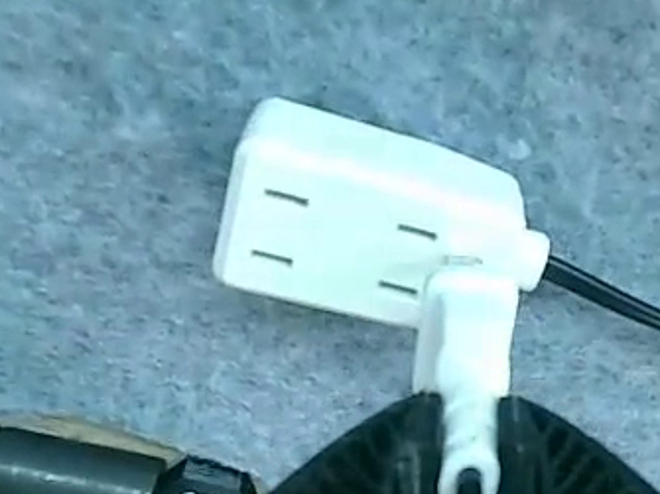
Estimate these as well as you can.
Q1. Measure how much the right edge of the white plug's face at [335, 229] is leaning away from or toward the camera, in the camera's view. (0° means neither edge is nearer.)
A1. 7° toward.

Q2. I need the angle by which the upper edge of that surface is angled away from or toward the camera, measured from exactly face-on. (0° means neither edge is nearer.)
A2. 27° toward.

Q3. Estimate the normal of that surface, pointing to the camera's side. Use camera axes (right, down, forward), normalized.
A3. (-0.11, 0.47, -0.87)

